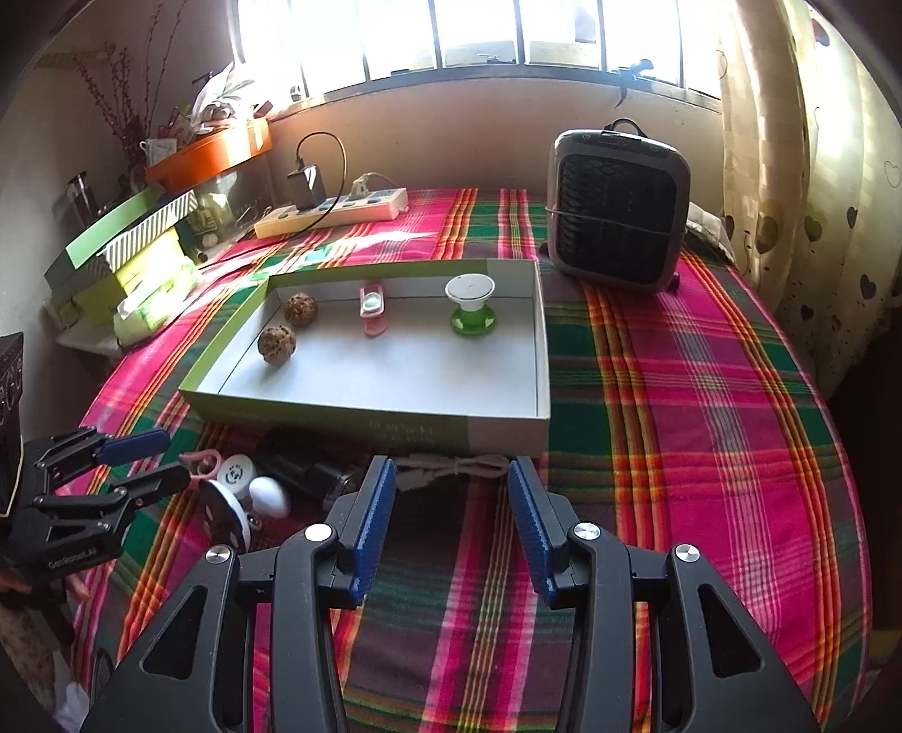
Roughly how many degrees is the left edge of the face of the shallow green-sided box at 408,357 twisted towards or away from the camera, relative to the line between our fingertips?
Away from the camera by 6°.

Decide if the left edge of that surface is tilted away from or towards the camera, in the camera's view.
Away from the camera.

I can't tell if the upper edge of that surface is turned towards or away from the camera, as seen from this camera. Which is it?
Away from the camera.

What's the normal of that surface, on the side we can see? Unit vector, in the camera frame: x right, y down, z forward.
(-0.10, -0.69, -0.72)

